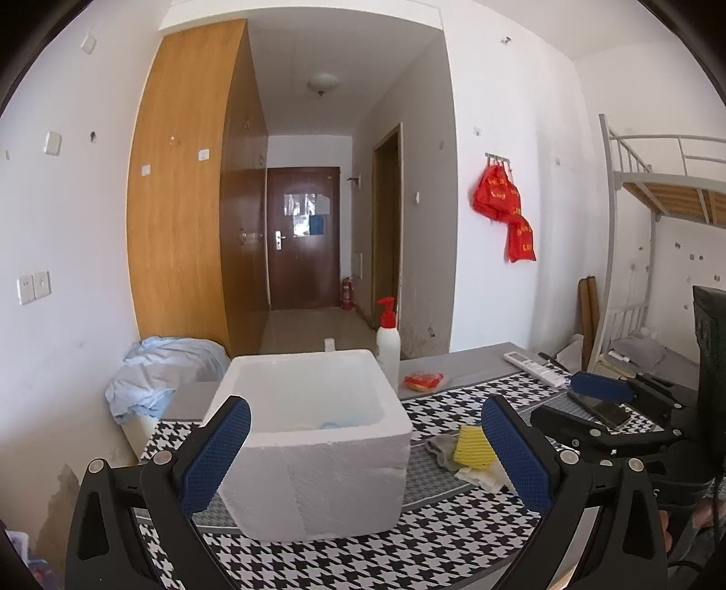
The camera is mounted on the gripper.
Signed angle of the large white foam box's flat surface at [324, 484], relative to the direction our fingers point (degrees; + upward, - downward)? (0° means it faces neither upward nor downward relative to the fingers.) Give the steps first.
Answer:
Normal (right, down, forward): (0.21, 0.20, -0.96)
Fingers: (0.00, -0.19, 0.98)
Result: -1
